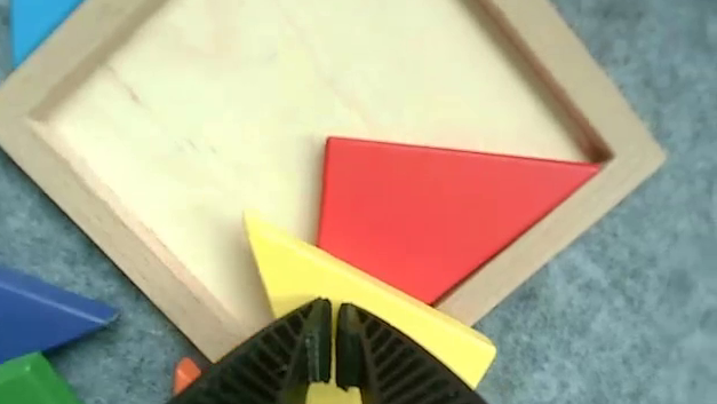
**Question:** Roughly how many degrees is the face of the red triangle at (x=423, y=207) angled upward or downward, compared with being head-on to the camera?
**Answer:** 7 deg downward

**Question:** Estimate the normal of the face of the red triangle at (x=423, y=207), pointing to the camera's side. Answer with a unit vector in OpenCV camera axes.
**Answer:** [-0.01, 0.12, -0.99]

